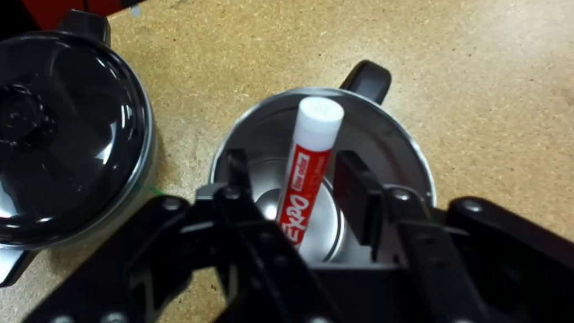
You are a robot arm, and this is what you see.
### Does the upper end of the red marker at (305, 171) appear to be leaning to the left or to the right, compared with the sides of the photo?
Right

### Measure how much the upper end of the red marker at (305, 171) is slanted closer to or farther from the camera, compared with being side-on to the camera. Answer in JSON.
{"direction": "closer", "degrees": 39}

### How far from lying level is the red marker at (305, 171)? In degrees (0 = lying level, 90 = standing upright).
53 degrees

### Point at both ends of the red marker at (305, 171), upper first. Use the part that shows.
(324, 98) and (286, 245)

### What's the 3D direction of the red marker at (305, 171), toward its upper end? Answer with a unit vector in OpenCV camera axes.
x=0.18, y=-0.78, z=-0.60

